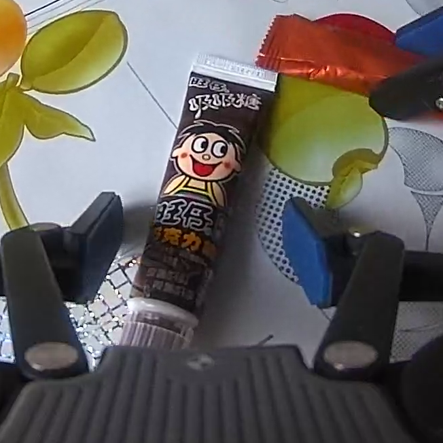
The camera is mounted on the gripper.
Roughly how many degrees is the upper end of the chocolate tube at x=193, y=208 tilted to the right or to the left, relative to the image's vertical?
17 degrees to the right
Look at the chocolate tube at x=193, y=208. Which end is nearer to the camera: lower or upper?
the lower end
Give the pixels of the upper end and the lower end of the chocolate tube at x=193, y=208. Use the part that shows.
x=237, y=62 and x=147, y=352
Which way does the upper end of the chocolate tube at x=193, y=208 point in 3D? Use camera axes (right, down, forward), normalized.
x=0.23, y=-0.86, z=0.46
